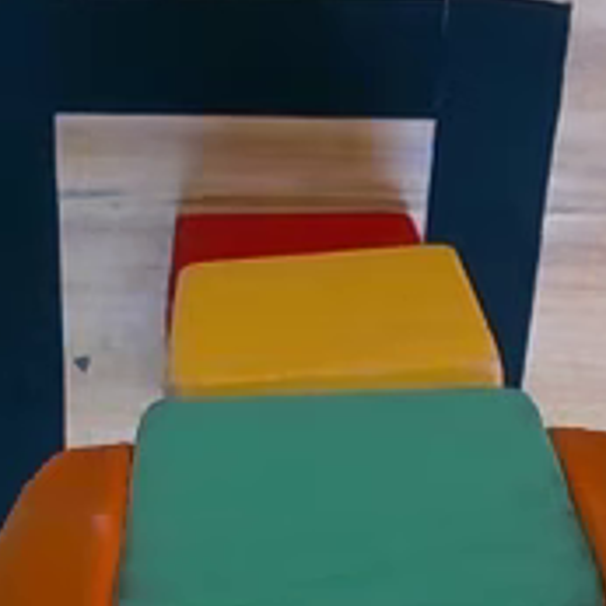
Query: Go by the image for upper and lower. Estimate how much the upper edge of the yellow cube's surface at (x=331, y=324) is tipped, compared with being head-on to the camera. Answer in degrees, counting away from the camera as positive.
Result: 62
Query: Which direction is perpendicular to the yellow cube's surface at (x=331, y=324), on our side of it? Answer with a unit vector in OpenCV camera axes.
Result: x=-0.04, y=-0.89, z=-0.45
